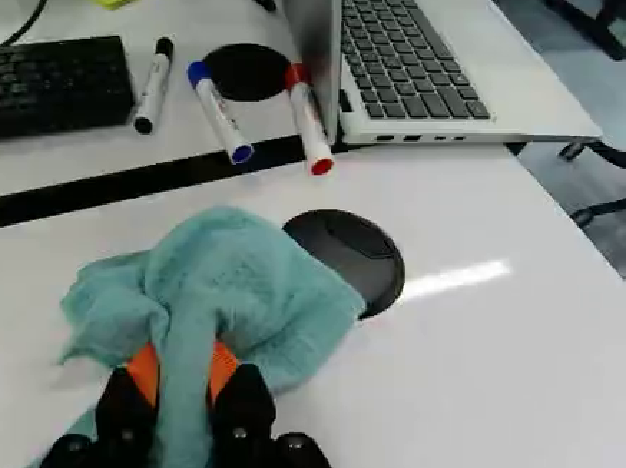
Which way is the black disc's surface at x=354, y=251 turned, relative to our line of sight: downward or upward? Up
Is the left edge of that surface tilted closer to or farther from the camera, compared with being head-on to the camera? Closer
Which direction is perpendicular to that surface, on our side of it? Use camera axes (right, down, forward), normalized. x=0.28, y=-0.60, z=-0.75
